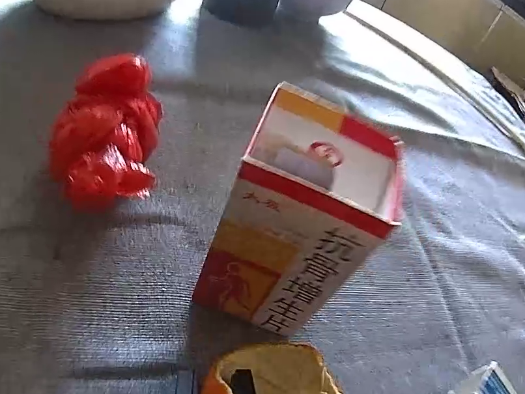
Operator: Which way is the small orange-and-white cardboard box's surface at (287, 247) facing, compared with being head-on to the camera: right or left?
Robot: Left
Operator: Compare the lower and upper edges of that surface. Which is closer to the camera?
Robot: Upper
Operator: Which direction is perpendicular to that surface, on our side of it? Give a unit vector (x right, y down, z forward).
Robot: (-0.21, 0.64, -0.74)
